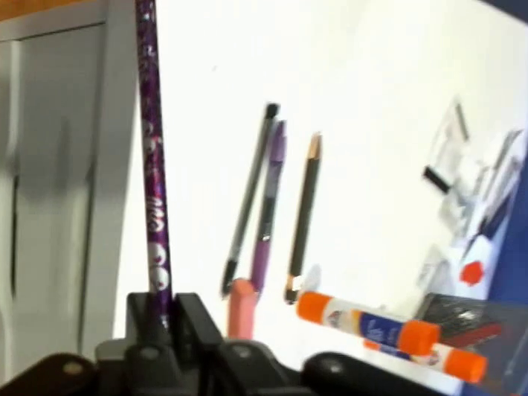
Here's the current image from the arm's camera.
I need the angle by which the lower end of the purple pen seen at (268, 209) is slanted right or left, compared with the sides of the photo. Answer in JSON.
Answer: {"direction": "left", "degrees": 9}
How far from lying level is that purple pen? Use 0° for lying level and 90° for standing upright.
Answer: 1°.
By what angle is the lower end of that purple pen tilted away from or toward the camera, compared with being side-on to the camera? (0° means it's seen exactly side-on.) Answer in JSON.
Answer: {"direction": "away", "degrees": 6}
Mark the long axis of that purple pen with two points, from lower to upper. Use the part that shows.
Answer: (255, 293) and (282, 120)
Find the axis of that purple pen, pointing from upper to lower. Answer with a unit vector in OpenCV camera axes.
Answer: x=-0.12, y=0.99, z=0.09
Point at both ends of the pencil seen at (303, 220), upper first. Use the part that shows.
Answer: (318, 132) and (289, 304)
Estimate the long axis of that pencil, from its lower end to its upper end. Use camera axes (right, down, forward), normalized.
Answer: x=0.12, y=-0.99, z=-0.12
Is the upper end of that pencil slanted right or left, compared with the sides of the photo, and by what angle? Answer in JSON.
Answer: {"direction": "right", "degrees": 10}
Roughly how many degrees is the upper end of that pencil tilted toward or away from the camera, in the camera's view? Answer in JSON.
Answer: {"direction": "toward", "degrees": 9}
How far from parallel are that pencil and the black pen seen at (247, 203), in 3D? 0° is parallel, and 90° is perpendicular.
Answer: 12°.
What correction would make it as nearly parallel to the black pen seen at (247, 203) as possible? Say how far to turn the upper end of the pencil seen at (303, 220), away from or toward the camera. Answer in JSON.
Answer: {"turn": "away", "degrees": 11}
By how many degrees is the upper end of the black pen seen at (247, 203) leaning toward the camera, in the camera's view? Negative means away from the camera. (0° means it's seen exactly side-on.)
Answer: -3
